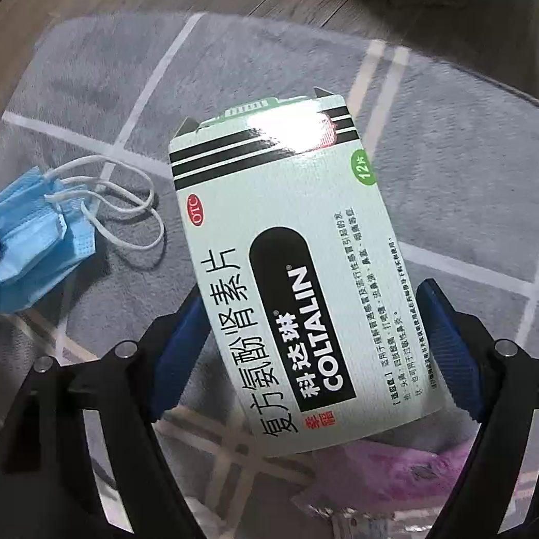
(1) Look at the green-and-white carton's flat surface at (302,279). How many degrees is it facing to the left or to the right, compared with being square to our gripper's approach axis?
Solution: 1 deg to the right
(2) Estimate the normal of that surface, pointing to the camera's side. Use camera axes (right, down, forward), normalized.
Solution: (-0.12, -0.02, -0.99)
